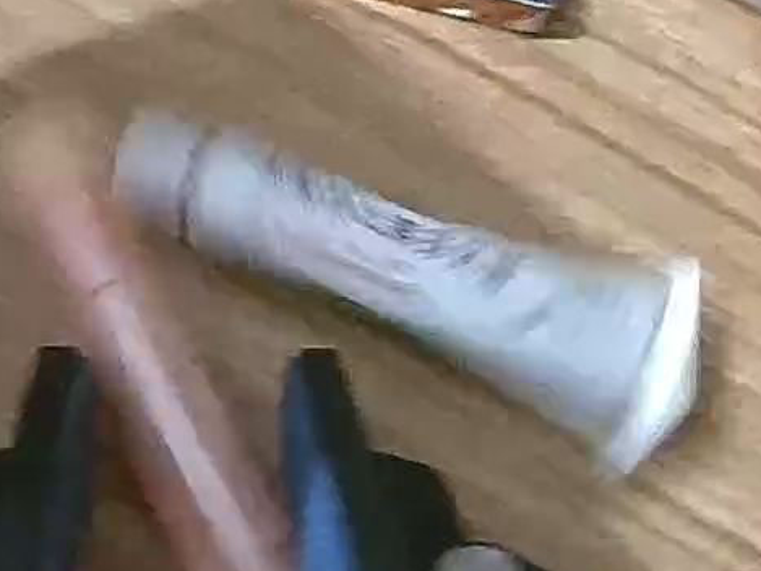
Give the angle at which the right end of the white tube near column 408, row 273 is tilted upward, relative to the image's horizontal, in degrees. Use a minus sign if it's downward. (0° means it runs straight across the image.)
-23

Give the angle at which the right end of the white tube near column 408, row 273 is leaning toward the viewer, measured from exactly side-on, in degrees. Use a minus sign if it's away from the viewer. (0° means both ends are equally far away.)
7

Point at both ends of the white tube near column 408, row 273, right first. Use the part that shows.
column 696, row 395 and column 118, row 147

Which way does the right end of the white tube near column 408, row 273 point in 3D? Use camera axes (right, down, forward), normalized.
(0.91, 0.40, -0.13)

